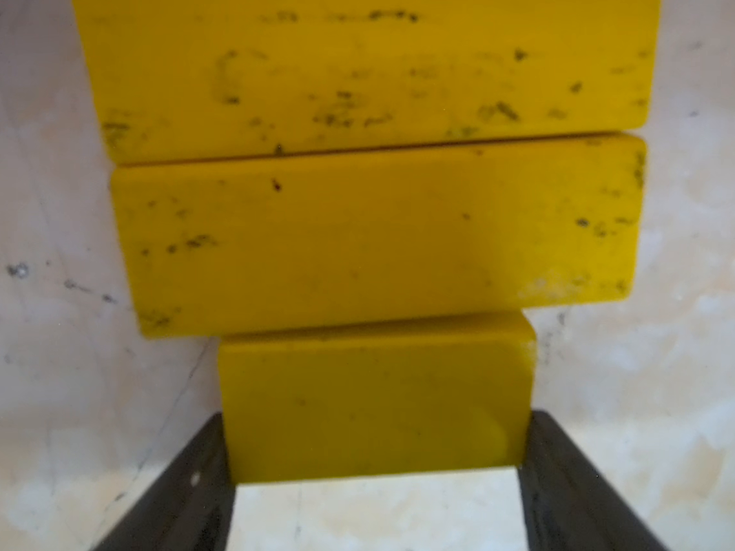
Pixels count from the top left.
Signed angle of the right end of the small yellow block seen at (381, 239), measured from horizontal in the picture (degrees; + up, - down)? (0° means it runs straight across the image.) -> 6
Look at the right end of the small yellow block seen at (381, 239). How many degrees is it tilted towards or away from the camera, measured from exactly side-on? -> Away by 6 degrees
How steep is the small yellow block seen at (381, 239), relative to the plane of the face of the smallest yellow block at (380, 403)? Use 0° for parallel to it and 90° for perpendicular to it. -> 0 degrees
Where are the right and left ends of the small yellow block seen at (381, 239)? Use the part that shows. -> (654, 212) and (112, 266)
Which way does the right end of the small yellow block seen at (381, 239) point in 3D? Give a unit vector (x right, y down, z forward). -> (1.00, -0.09, 0.03)
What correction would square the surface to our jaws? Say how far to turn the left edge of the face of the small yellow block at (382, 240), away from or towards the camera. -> Turn it away from the camera by 5 degrees
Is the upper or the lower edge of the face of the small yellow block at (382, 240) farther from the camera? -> Lower
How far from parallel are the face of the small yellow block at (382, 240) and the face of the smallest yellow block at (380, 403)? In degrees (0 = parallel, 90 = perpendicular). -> 0 degrees
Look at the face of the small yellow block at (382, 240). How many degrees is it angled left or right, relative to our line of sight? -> Right by 6 degrees
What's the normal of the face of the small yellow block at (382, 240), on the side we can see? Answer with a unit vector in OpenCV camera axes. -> (0.07, 0.43, -0.90)
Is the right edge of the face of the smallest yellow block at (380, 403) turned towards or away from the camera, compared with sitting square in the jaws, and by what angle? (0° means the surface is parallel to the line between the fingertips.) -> Away by 5 degrees
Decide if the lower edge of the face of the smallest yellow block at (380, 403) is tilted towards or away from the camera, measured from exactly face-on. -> Away
